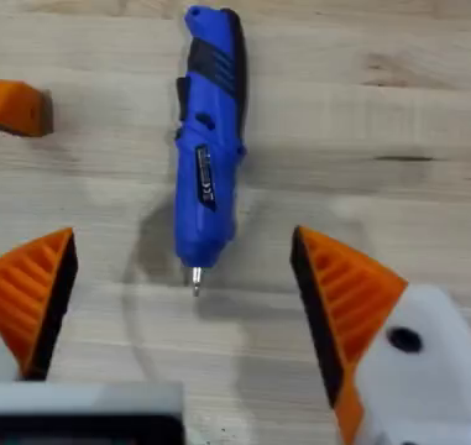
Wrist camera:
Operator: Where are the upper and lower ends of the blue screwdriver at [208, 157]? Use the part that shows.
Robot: [221, 7] and [196, 294]
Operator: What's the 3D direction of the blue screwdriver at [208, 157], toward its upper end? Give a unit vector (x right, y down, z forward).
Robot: (0.09, -1.00, -0.01)
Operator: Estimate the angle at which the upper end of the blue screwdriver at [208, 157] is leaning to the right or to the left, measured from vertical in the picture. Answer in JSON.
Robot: {"direction": "right", "degrees": 5}
